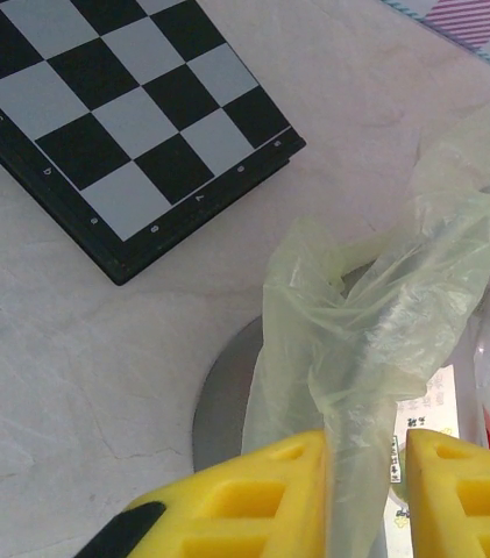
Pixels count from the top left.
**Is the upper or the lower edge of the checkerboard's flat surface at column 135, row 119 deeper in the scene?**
the upper edge

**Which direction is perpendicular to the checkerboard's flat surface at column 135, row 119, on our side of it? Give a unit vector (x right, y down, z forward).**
[0.26, -0.14, -0.96]

